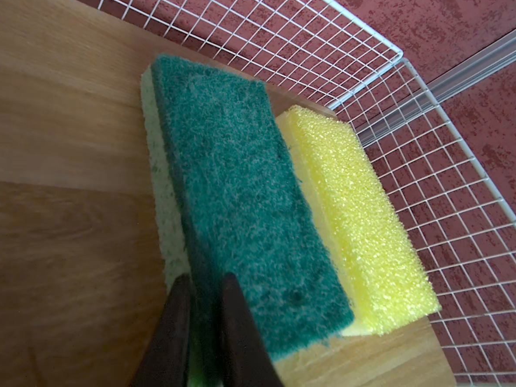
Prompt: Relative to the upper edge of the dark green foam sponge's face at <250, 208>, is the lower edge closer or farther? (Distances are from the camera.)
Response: closer

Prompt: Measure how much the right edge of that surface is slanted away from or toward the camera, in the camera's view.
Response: away by 41°

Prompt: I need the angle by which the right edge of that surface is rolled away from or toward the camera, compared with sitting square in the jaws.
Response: away by 30°

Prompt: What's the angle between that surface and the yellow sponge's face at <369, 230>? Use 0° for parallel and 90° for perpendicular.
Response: 3°

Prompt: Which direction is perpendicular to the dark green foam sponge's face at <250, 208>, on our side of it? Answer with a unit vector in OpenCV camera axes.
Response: x=0.63, y=-0.37, z=-0.68

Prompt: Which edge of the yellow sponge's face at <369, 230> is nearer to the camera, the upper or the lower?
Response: lower

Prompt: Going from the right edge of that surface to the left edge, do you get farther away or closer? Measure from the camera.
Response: closer

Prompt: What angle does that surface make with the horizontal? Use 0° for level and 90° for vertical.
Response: 1°

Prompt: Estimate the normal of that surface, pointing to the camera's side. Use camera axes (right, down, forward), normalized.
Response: x=0.67, y=-0.38, z=-0.64

